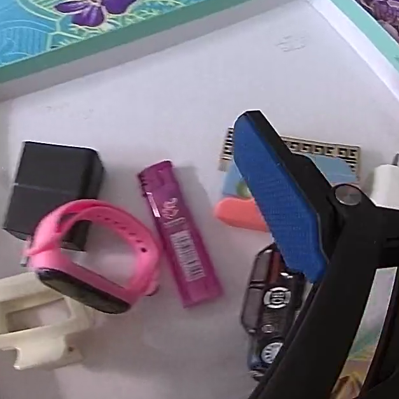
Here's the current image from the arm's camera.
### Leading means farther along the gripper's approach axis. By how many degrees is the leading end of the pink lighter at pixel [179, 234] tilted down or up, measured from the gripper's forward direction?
Up by 25 degrees.

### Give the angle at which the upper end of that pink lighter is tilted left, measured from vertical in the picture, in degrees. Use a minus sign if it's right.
22

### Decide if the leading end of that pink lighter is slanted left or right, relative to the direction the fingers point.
Left.

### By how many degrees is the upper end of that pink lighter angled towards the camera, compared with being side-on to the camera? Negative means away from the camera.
-13

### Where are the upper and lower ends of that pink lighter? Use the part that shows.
[150, 165] and [207, 303]

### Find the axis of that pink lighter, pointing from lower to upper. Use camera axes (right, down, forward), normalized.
[-0.40, -0.87, 0.27]

